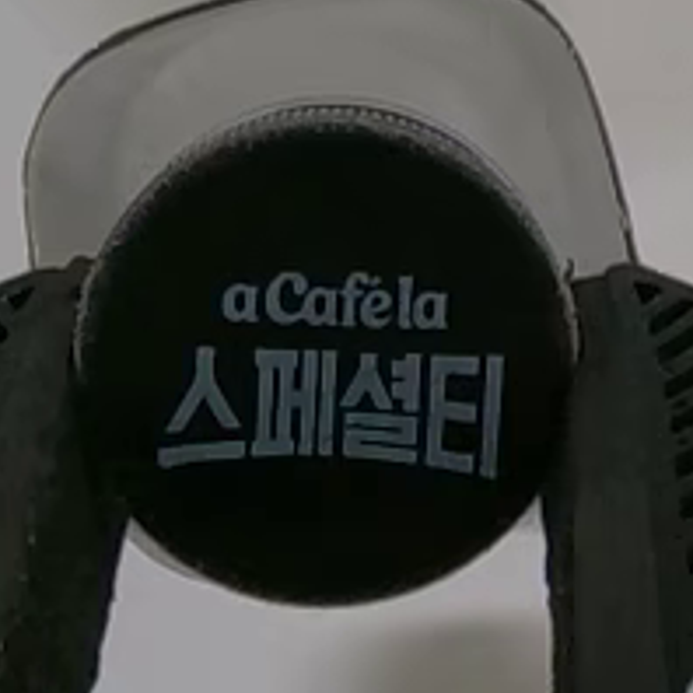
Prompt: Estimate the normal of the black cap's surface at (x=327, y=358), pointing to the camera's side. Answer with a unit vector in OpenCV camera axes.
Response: x=-0.06, y=0.20, z=-0.98

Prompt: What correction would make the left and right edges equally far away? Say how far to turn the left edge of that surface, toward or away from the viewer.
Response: turn it toward the viewer by 4°

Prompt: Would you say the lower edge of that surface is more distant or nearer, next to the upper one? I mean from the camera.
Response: more distant

